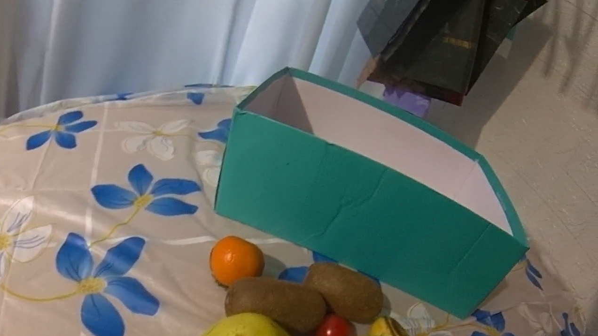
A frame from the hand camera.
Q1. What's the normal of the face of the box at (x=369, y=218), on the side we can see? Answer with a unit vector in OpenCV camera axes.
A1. [-0.19, 0.44, -0.88]

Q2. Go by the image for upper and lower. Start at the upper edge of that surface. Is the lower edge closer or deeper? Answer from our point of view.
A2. deeper

